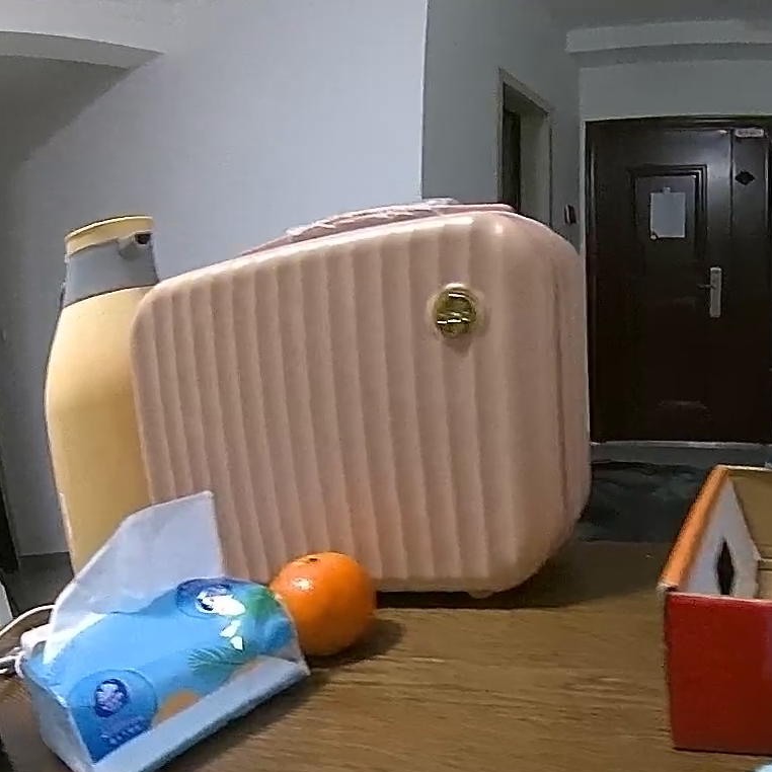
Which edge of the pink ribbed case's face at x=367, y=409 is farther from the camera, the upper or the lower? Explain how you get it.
Normal (right, down, forward): x=-0.43, y=0.12, z=-0.90
Result: lower
